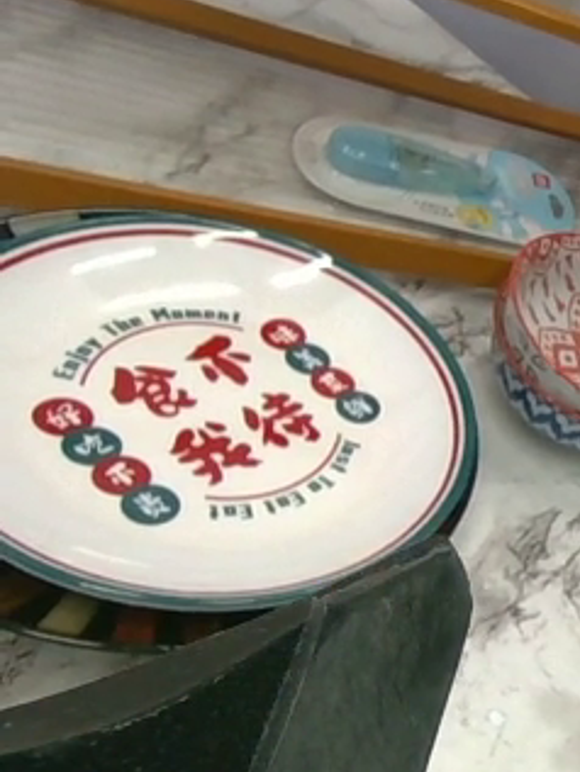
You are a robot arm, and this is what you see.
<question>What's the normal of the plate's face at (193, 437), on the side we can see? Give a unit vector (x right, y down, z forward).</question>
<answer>[0.16, -0.67, -0.73]</answer>
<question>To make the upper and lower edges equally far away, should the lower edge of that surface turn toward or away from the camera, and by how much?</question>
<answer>turn it 39 degrees away from the camera</answer>
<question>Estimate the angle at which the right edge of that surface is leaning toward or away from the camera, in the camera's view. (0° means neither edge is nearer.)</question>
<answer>7 degrees away</answer>
